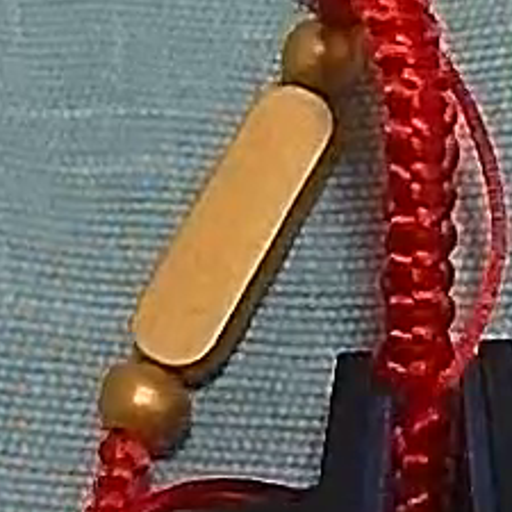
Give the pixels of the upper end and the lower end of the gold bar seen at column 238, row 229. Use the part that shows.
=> column 315, row 93 and column 161, row 366
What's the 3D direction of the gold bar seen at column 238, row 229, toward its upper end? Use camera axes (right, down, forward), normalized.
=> x=0.47, y=-0.84, z=0.28
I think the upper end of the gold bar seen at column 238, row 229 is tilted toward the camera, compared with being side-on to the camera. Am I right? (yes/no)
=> no
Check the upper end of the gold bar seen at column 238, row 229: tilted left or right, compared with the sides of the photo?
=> right
